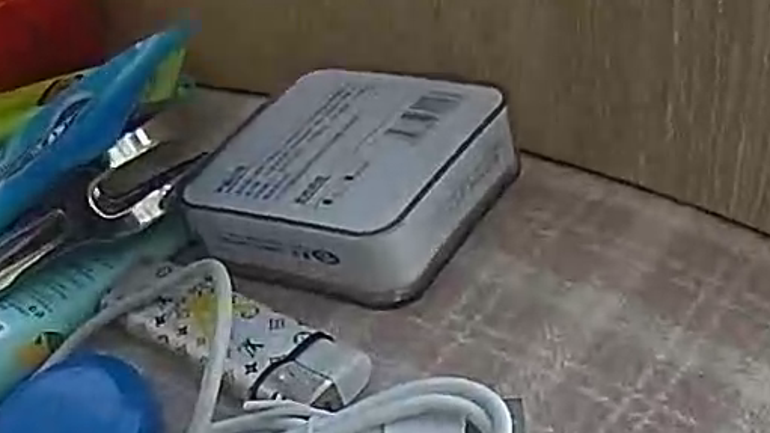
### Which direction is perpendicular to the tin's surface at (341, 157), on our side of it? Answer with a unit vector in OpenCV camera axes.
x=-0.21, y=-0.75, z=-0.62

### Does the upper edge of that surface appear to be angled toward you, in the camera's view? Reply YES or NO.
NO

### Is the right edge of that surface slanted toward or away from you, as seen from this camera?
toward

